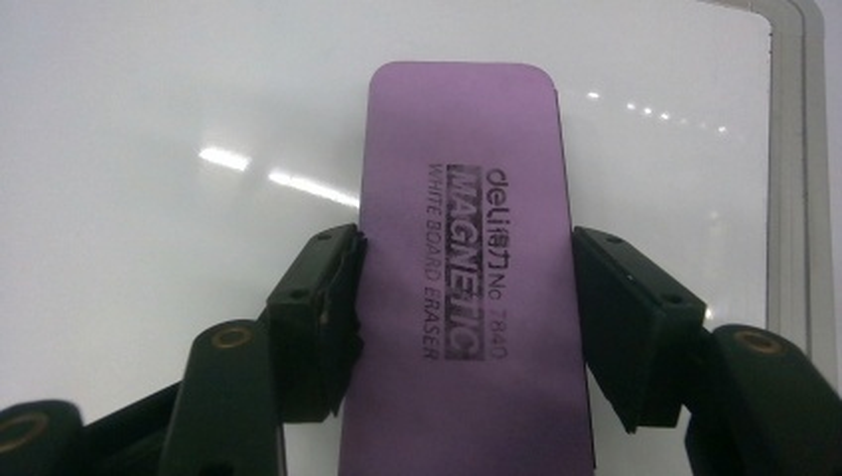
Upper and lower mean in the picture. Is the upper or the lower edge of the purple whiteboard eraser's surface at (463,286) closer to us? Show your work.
Normal (right, down, forward): x=-0.03, y=-0.32, z=-0.95
Result: The lower edge.
